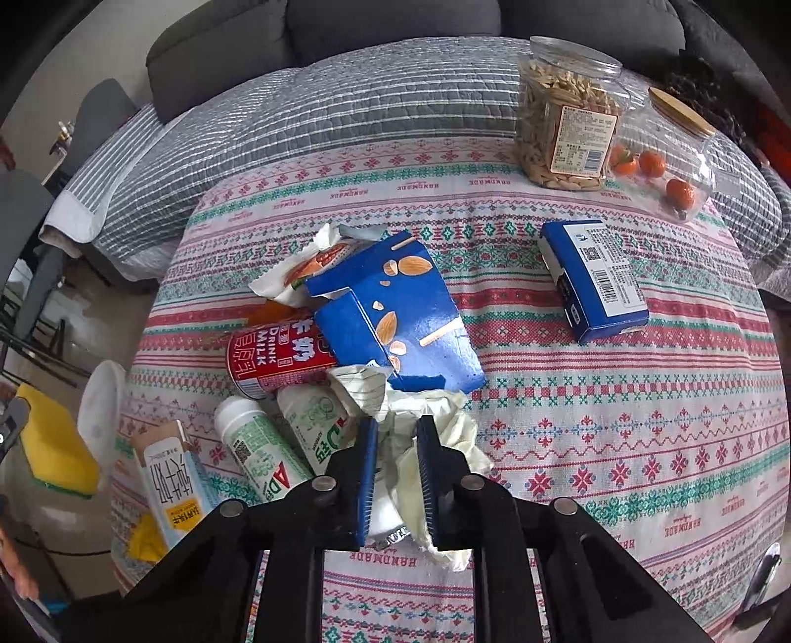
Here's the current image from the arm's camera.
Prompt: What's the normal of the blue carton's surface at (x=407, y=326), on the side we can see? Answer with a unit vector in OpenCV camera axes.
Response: [0.23, 0.03, -0.97]

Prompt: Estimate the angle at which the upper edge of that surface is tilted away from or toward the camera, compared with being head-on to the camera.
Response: 3 degrees toward the camera

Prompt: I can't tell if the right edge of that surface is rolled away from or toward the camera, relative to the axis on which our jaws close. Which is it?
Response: Away from the camera

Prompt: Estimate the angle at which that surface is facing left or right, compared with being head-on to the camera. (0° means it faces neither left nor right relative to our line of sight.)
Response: 16 degrees right

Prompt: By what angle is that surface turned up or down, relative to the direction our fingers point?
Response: 8 degrees up

